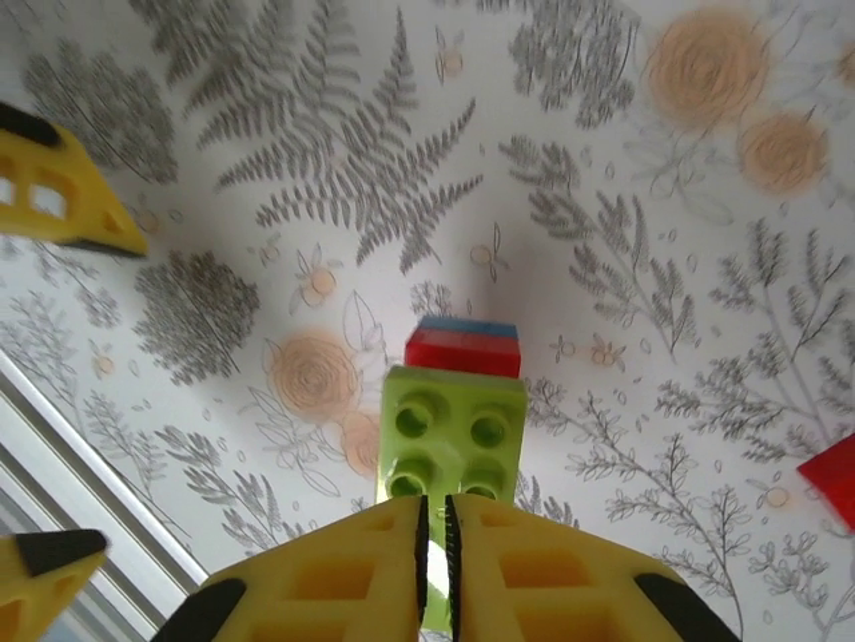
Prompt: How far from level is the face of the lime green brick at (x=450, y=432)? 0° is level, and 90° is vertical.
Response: 7 deg

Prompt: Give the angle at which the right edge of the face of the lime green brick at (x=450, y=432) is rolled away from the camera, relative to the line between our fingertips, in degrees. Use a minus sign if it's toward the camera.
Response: -1

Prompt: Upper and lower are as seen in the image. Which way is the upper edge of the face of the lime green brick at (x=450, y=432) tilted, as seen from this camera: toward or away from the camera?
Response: toward the camera

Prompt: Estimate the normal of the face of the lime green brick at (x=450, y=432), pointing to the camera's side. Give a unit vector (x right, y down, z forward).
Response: (-0.02, 0.18, -0.98)

